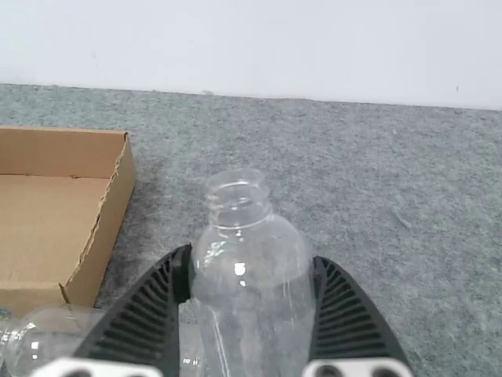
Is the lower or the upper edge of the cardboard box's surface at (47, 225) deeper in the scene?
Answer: Upper.
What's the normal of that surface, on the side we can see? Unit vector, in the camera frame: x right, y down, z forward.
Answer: [0.06, -0.72, -0.70]
